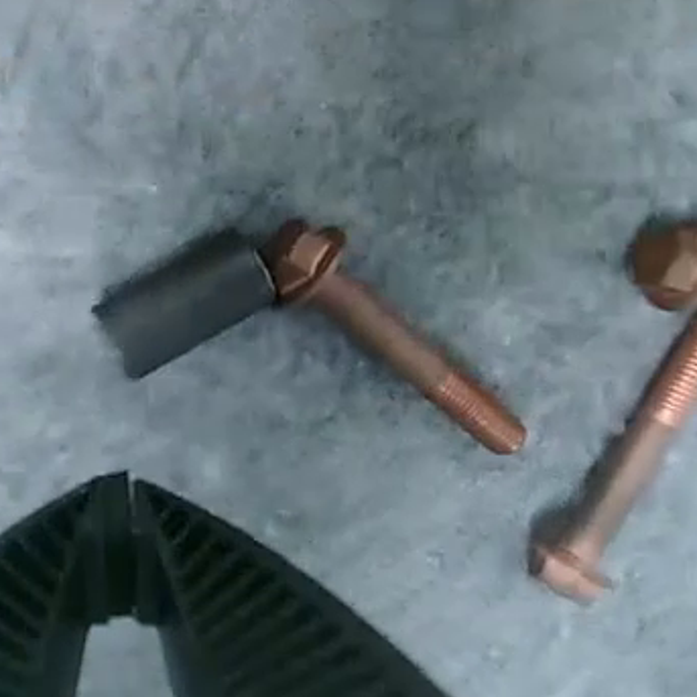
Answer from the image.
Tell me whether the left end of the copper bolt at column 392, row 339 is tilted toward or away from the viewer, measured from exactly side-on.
toward

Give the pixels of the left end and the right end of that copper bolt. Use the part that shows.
column 273, row 237 and column 519, row 447

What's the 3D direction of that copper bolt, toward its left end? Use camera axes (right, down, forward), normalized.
(-0.67, -0.57, -0.47)

